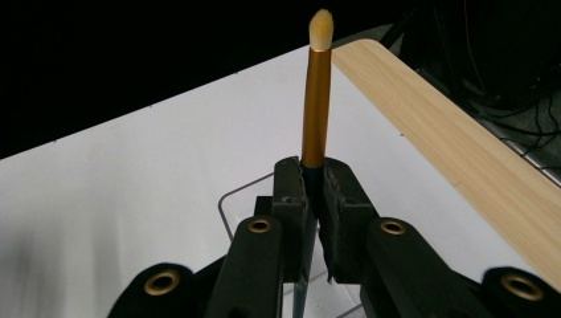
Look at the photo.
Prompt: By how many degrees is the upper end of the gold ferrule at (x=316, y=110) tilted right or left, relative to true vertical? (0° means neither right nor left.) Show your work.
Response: Ends: upper (x=321, y=49); lower (x=312, y=167)
Axis, lower to upper (right, down, forward): x=0.03, y=-0.90, z=-0.43
Up: x=-0.10, y=-0.56, z=-0.82
Result: 5° right

